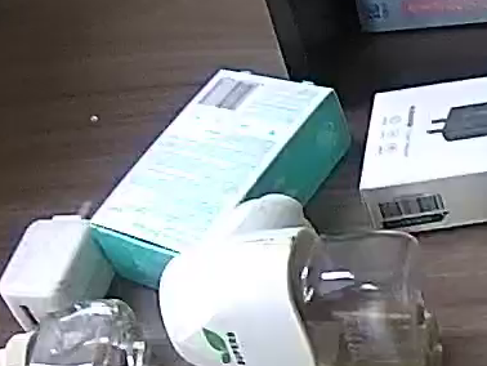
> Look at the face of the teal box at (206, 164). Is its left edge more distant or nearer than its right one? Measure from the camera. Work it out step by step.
Normal (right, down, forward): (-0.36, -0.73, -0.58)
Result: more distant
